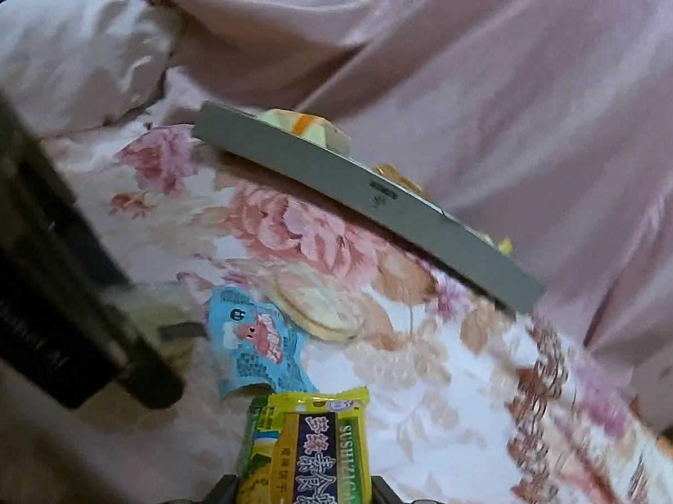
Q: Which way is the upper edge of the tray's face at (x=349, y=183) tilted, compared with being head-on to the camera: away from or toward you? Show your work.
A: Normal (right, down, forward): [-0.24, 0.31, -0.92]
Result: Toward
